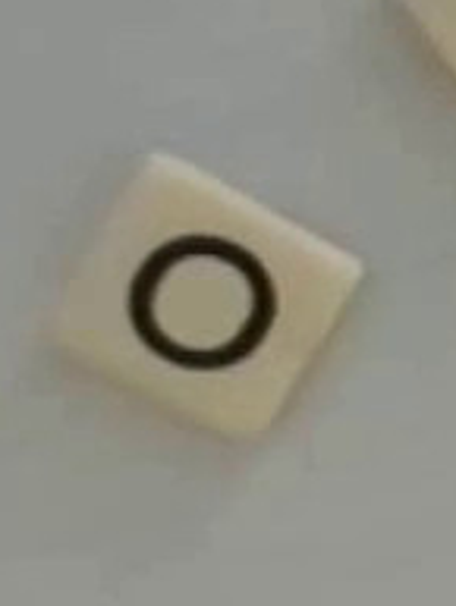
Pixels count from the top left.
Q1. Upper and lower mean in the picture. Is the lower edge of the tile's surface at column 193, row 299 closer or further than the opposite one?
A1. further

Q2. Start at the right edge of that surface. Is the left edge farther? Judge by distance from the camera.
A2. yep

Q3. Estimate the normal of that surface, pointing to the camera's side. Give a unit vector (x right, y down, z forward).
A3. [-0.22, 0.18, -0.96]

